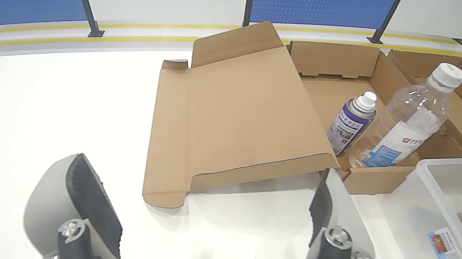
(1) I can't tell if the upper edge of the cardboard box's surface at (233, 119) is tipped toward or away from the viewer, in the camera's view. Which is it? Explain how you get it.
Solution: Normal (right, down, forward): [-0.15, -0.65, -0.74]
Result: away
